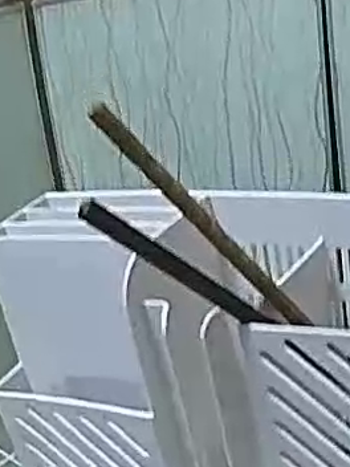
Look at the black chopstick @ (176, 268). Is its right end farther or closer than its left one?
Farther.
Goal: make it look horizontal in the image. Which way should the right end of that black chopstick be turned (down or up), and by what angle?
Turn it 33° up.
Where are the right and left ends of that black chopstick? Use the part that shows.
(271, 330) and (81, 206)
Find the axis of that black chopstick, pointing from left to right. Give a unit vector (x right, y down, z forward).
x=0.76, y=0.52, z=0.39
